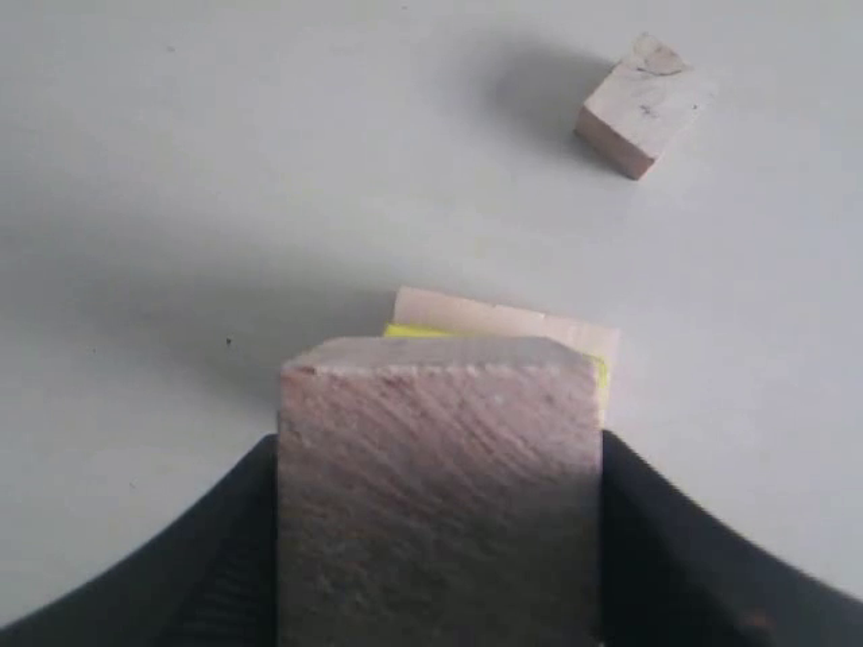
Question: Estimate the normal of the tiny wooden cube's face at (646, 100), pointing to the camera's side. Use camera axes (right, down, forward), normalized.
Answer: x=-0.11, y=-0.02, z=-0.99

